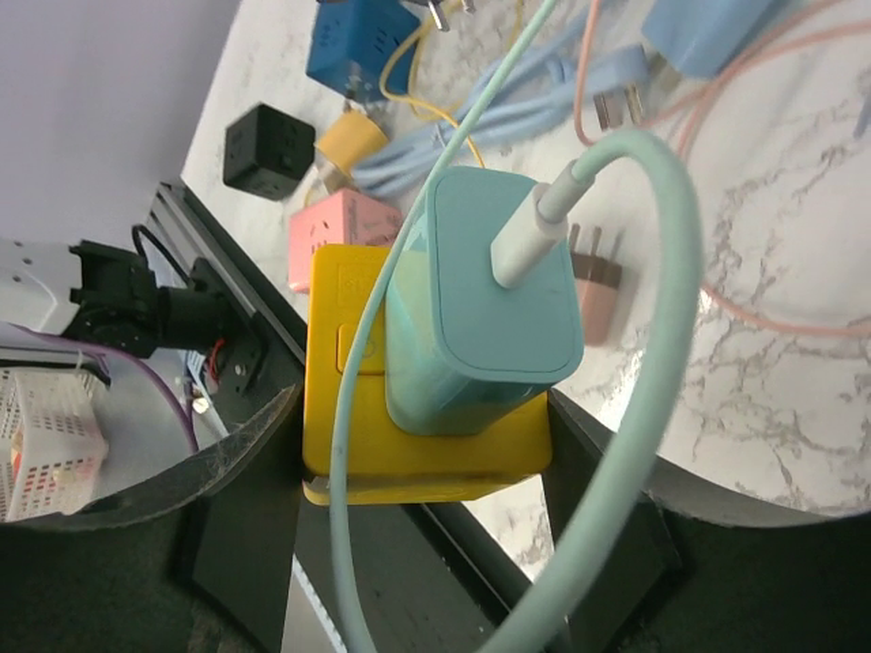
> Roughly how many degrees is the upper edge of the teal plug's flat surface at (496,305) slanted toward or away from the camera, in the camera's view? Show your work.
Normal (right, down, forward): (0.26, -0.38, -0.89)
Result: 26 deg away from the camera.
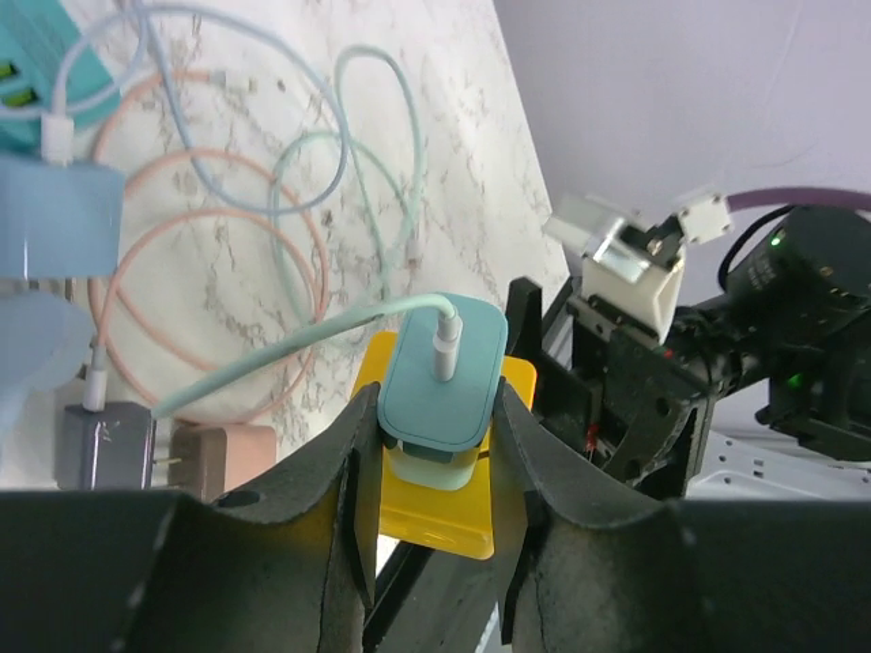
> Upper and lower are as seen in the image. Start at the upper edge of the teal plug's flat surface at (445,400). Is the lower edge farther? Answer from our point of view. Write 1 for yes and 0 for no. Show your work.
Normal (right, down, forward): (0.03, -0.48, -0.87)
Result: 0
